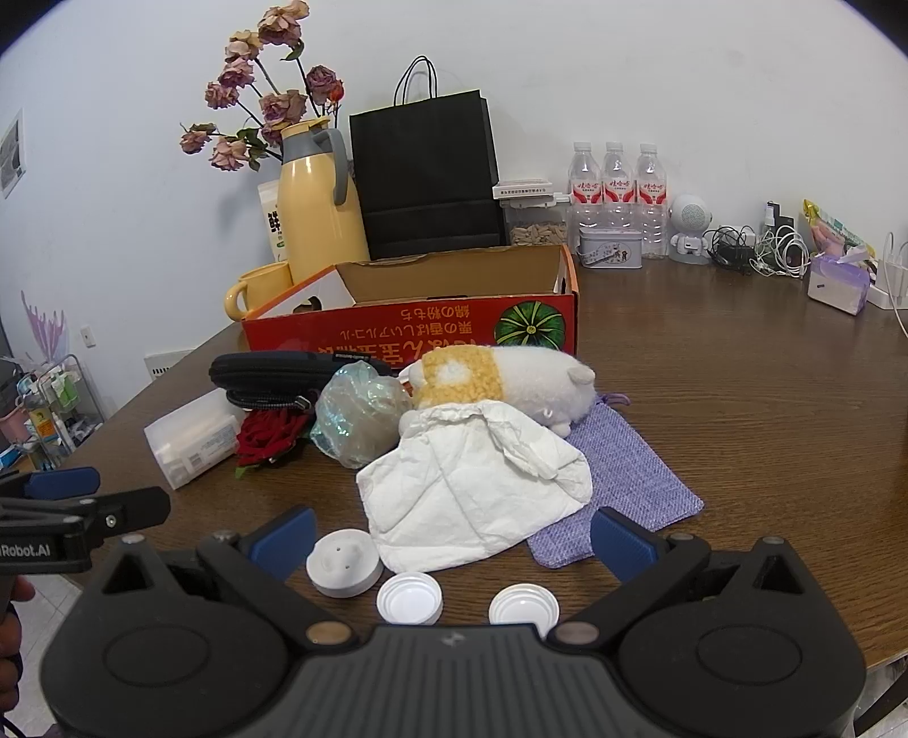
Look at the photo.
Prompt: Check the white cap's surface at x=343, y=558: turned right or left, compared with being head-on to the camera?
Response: left

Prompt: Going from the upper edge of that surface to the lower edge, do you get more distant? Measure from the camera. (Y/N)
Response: N

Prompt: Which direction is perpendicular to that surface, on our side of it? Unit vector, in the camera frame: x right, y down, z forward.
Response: (-0.14, -0.87, -0.48)

